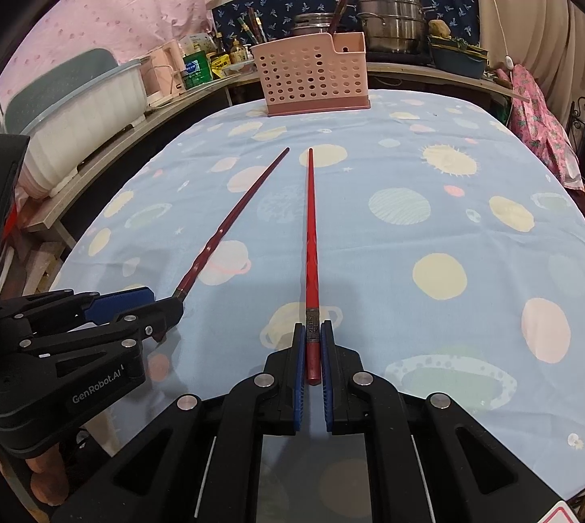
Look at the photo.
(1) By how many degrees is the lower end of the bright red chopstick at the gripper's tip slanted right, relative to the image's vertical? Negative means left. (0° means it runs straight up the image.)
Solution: 1
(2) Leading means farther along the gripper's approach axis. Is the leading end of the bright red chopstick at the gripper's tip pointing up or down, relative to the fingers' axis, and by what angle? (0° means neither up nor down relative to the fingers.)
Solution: 35 degrees up
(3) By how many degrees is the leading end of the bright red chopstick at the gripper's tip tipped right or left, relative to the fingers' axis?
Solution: 1 degree left
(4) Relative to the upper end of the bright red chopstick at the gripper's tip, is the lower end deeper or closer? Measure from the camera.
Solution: closer
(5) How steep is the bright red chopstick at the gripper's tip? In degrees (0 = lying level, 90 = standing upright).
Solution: 2 degrees
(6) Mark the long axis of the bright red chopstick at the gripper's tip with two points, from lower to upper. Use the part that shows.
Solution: (313, 385) and (310, 148)
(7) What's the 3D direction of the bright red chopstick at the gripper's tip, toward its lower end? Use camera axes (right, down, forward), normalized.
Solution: x=-0.04, y=0.74, z=-0.67
